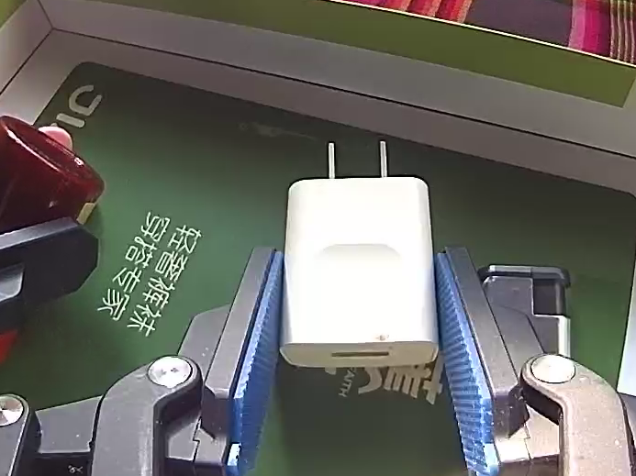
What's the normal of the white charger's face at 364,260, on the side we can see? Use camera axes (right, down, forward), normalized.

x=-0.11, y=-0.48, z=-0.87

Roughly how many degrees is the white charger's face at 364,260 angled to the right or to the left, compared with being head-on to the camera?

left by 3 deg

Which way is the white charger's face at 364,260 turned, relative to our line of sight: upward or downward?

up

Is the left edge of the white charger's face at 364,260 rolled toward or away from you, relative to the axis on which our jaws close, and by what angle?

away by 3 deg

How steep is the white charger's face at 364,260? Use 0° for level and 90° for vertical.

3 deg

